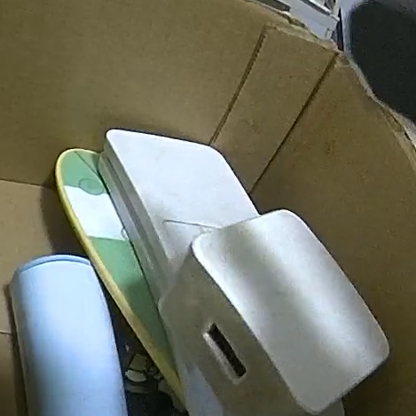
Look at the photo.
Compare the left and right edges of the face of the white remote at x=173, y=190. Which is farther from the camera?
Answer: The right edge.
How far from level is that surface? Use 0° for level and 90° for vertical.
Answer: 4 degrees.
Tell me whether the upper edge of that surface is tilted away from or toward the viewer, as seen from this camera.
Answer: Away from the viewer.
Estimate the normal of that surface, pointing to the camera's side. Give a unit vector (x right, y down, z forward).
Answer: x=0.36, y=-0.73, z=-0.58
